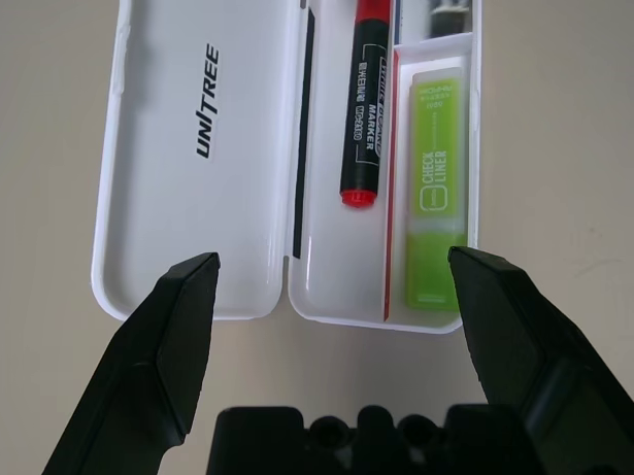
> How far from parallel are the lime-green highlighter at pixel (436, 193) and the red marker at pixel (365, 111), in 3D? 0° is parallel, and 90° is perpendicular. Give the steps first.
Ends: lower (427, 309); upper (446, 68)
Axis, upper to lower (right, down, forward): x=-0.11, y=0.99, z=-0.13
Other ends: upper (375, 0); lower (356, 207)
Other axis, lower to upper: x=0.10, y=-0.99, z=0.13
Result: 0°
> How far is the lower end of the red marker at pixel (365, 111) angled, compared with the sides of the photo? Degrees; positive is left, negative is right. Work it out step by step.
Ends: lower (356, 207); upper (375, 0)
Result: 5
